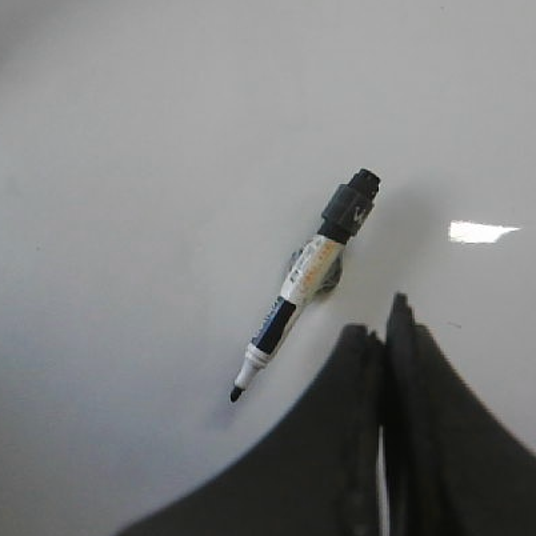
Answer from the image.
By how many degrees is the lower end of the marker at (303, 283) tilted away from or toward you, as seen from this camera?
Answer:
5 deg away.
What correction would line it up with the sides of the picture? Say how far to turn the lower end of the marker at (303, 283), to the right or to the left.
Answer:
Turn it 32 deg right.
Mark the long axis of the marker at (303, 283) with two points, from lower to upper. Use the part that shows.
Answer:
(231, 400) and (371, 172)
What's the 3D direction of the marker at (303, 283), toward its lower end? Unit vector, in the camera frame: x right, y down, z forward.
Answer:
(-0.52, 0.85, 0.09)
